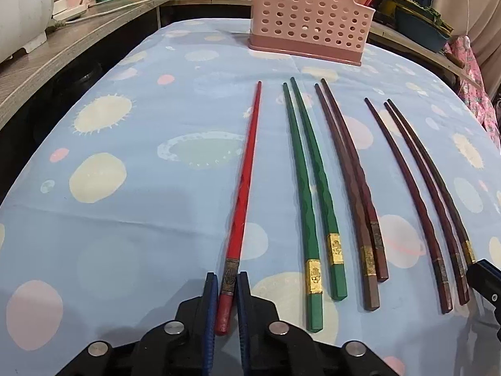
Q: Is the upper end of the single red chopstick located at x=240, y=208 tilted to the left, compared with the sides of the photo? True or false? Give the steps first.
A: Ends: upper x=259, y=81; lower x=219, y=335
Result: false
